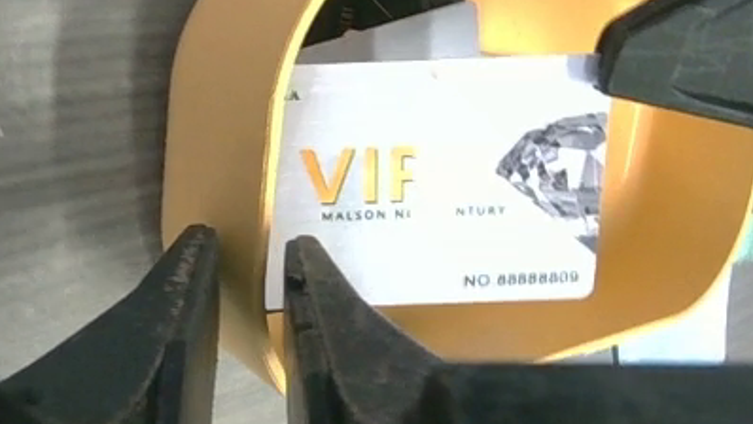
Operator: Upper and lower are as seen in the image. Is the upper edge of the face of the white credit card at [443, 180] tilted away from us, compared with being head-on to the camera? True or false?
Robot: false
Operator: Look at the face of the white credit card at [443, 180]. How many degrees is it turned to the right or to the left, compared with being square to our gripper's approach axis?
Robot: 8° right
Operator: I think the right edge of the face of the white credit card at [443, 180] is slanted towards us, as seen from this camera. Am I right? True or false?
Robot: false
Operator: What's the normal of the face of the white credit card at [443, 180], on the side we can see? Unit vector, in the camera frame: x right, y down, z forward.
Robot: (0.24, 0.30, -0.92)
